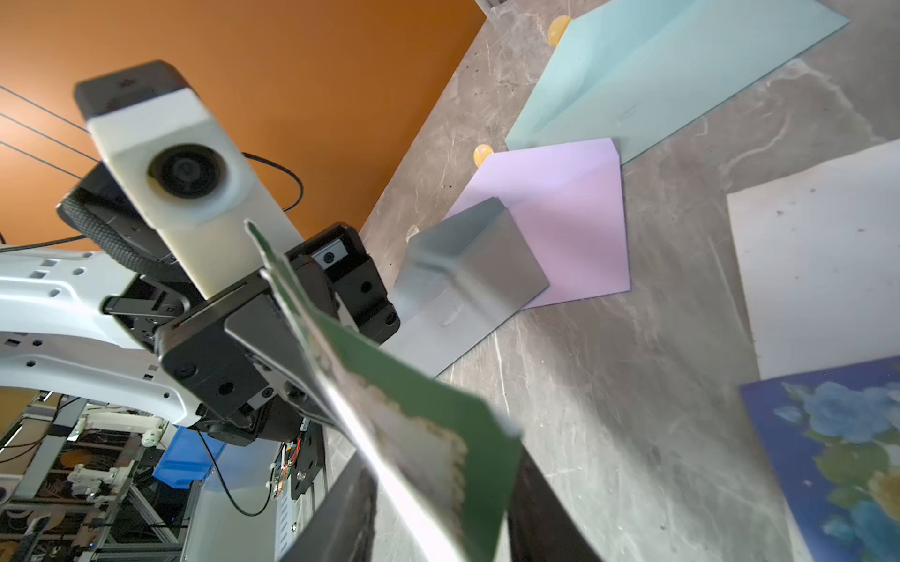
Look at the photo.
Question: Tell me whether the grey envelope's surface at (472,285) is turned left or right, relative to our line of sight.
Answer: Left.

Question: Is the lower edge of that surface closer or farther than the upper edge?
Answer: Closer.

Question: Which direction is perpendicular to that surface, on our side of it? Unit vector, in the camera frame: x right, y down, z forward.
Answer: (-0.72, -0.42, -0.55)

